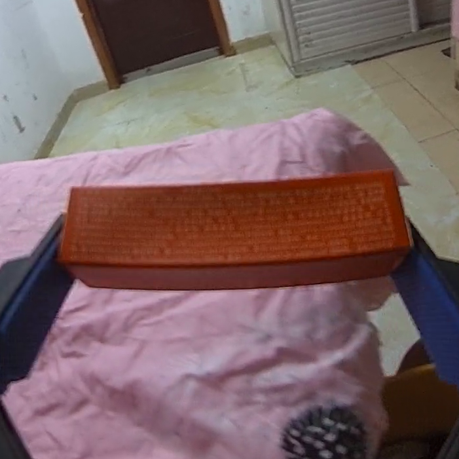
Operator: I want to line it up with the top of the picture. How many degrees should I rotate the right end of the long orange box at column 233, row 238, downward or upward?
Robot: turn it down by 5°
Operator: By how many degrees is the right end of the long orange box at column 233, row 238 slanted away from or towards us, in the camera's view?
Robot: towards by 2°
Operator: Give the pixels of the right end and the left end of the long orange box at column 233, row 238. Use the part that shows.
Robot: column 410, row 215 and column 56, row 244
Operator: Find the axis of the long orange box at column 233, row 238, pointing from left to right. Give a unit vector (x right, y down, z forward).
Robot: [1.00, -0.08, -0.04]
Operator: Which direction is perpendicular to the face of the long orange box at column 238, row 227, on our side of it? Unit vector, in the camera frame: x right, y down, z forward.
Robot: [-0.06, -0.35, -0.93]
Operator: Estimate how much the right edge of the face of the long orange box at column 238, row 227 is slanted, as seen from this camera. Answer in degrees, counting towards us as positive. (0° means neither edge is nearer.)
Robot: 2
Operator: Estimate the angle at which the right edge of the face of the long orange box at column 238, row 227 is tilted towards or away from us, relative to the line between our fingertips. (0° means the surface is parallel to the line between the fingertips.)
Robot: towards by 3°
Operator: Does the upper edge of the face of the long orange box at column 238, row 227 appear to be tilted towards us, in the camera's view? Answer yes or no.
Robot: no
